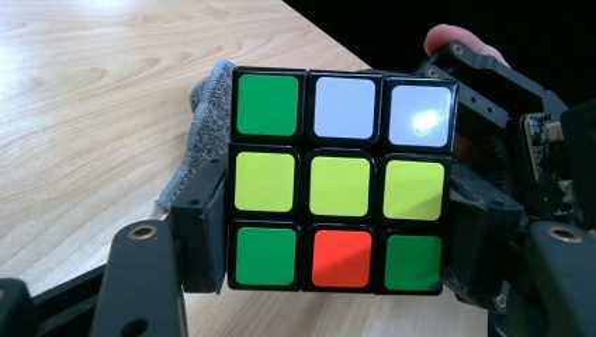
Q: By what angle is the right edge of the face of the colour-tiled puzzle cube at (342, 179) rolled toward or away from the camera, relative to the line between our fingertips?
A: 4 degrees toward
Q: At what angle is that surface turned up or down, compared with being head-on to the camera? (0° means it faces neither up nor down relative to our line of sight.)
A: 8 degrees down
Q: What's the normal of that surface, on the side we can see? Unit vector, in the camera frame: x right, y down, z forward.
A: (-0.07, 0.11, -0.99)
